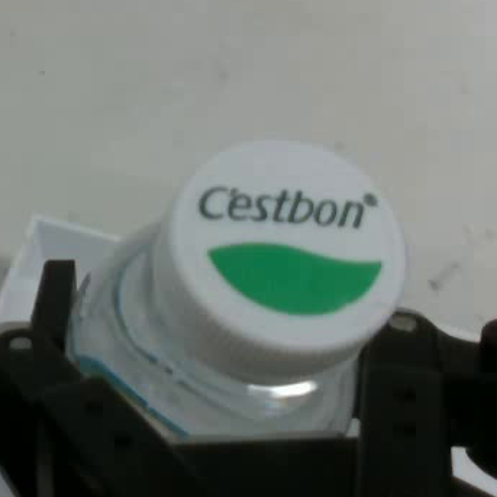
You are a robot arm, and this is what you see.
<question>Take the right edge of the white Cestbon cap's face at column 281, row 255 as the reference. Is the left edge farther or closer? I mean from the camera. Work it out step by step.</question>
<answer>Normal (right, down, forward): x=0.15, y=-0.46, z=-0.87
Result: Closer.</answer>
